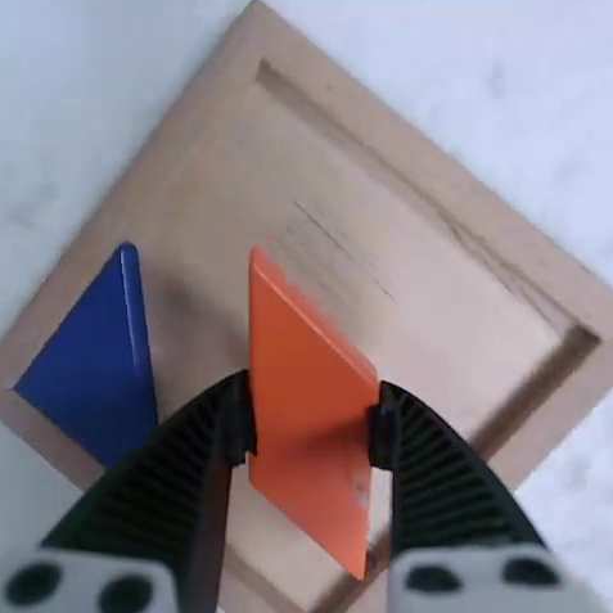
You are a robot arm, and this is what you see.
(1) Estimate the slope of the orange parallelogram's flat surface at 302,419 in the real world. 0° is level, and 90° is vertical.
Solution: 15°.
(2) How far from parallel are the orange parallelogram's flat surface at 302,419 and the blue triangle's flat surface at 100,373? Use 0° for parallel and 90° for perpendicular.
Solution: 13°.
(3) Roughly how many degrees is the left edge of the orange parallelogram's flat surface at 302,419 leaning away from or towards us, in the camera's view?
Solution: Away from us by 8°.
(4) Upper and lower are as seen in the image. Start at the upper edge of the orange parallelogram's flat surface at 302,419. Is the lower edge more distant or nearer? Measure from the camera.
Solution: More distant.
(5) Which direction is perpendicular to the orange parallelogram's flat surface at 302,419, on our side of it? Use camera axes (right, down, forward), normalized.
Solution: x=-0.11, y=0.39, z=-0.91
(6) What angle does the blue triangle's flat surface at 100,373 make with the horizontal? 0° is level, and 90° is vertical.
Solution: 3°.
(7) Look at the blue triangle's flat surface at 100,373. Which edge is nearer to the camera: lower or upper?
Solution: The upper edge.
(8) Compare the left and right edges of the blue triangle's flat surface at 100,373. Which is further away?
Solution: The left edge.
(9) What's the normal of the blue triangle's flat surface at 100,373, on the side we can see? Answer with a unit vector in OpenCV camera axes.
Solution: x=-0.10, y=0.18, z=-0.98
